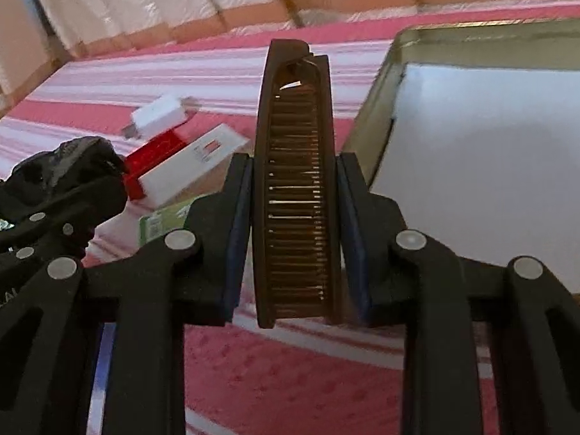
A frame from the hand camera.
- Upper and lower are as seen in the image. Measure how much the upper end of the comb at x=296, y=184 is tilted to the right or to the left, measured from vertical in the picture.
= to the left by 1 deg
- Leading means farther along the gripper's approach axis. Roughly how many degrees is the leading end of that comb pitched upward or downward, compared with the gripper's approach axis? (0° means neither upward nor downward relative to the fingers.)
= upward by 35 deg
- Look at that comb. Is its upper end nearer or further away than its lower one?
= further away
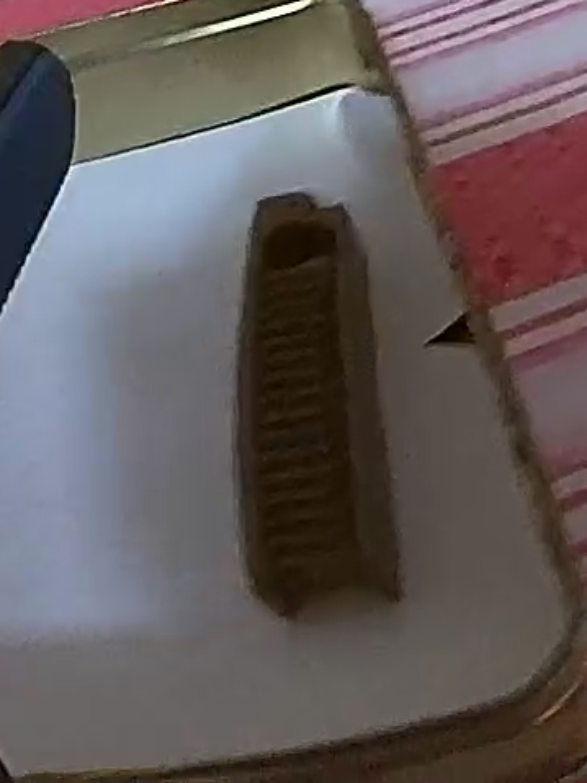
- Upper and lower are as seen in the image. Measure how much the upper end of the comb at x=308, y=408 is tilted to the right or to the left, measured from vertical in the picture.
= to the left by 3 deg
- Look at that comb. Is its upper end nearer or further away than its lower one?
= further away
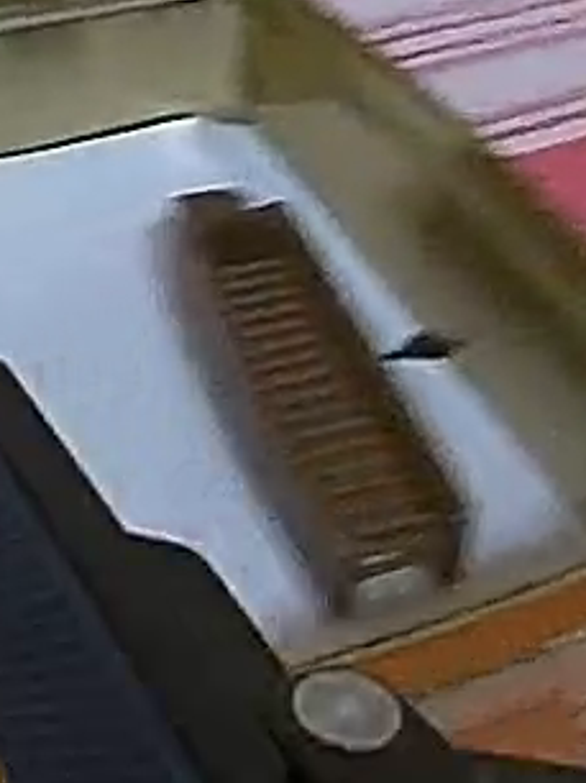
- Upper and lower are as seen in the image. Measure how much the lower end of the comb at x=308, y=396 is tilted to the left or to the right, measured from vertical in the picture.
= to the right by 26 deg
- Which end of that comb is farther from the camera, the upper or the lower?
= the upper end
